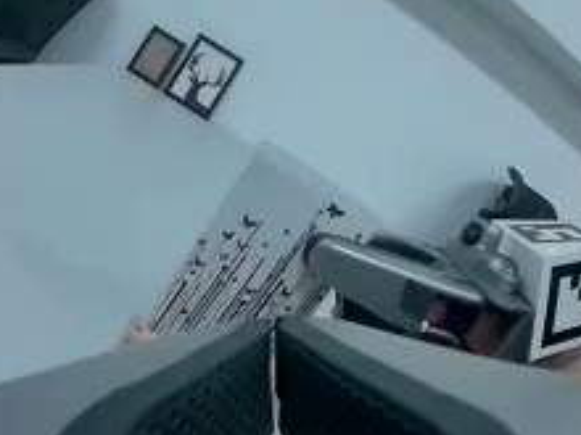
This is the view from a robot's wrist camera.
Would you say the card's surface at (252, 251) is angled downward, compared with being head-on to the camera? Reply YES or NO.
YES

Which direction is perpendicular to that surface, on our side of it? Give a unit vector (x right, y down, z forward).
(0.06, 0.31, -0.95)

